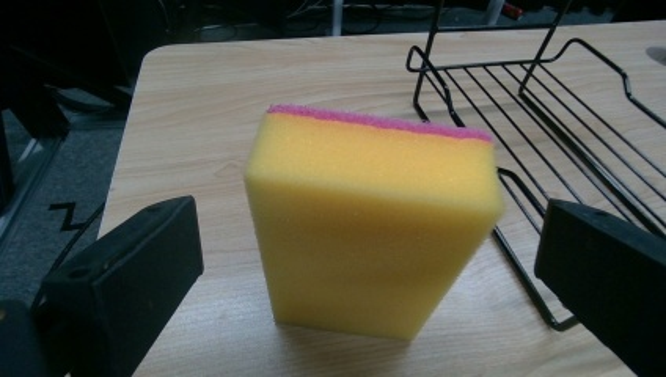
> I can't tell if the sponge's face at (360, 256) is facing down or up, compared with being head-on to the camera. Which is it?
Down
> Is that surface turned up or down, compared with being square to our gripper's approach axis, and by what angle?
31 deg down
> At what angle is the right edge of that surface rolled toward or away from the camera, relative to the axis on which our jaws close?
8 deg toward
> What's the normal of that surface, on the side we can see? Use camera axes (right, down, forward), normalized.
[-0.13, 0.75, -0.65]
